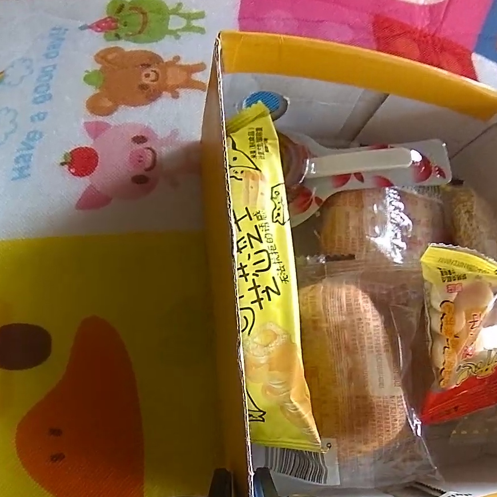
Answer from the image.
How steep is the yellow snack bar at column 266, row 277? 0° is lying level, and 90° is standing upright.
4 degrees
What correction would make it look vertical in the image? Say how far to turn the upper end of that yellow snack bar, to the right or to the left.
turn it right by 6 degrees
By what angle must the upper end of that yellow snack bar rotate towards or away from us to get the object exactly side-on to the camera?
turn it towards us by 22 degrees
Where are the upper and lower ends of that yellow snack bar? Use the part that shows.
column 246, row 104 and column 281, row 454
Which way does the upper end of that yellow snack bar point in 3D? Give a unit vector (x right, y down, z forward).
[-0.08, -0.92, 0.39]
